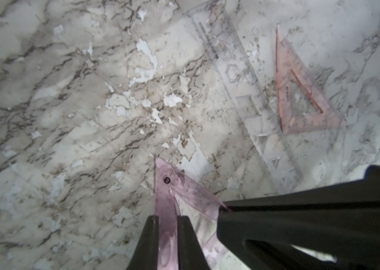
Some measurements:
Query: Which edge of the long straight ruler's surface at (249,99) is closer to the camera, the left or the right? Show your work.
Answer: Normal (right, down, forward): (0.42, 0.00, -0.91)
Result: left
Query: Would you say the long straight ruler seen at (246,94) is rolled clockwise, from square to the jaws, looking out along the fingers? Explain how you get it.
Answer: Ends: upper (199,0); lower (295,191)
Axis, lower to upper (right, down, forward): (-0.52, -0.82, -0.24)
Fingers: (-0.14, -0.44, 0.89)
Result: no
